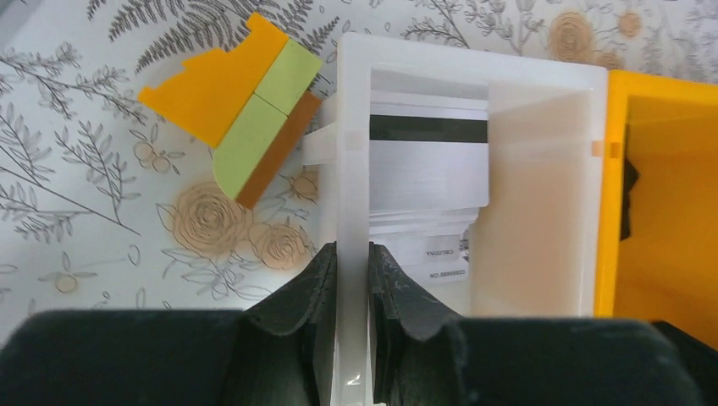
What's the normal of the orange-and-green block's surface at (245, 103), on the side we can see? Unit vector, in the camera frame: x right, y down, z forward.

[0.29, 0.09, -0.95]

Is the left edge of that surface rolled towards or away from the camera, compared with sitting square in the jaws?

towards

